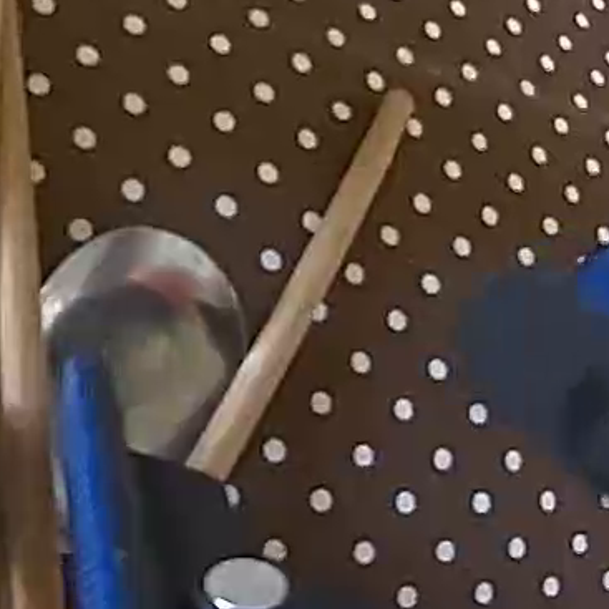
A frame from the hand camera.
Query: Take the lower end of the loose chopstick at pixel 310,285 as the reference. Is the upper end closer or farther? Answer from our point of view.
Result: farther
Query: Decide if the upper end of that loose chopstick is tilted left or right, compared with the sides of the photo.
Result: right
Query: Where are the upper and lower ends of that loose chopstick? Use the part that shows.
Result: 407,92 and 203,473
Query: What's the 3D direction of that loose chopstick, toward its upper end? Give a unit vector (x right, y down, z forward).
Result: (0.39, -0.72, 0.57)
